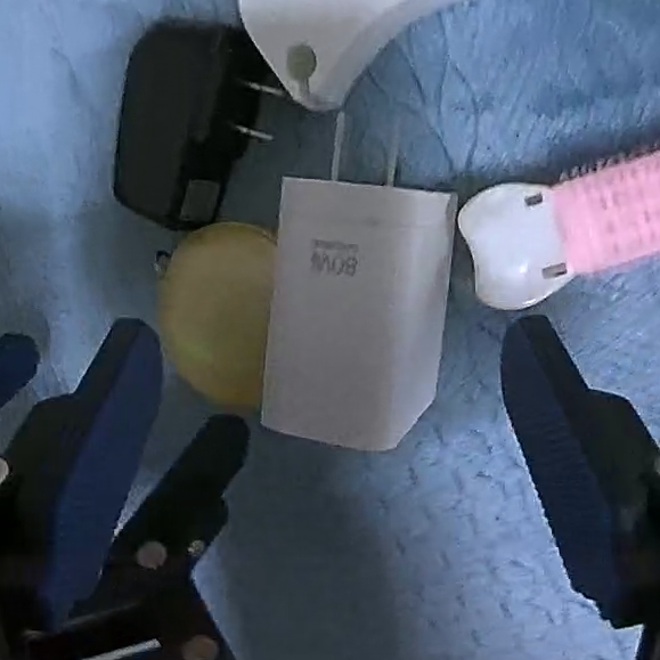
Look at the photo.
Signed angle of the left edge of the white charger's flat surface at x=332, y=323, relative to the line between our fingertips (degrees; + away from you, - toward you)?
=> 19
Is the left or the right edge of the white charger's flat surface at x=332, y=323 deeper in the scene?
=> The left edge
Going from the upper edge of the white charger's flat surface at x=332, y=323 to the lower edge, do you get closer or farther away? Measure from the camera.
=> Farther away
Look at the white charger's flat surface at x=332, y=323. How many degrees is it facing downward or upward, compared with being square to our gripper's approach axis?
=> 19 degrees upward
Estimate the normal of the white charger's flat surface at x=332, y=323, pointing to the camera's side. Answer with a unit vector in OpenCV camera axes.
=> (-0.33, 0.16, -0.93)
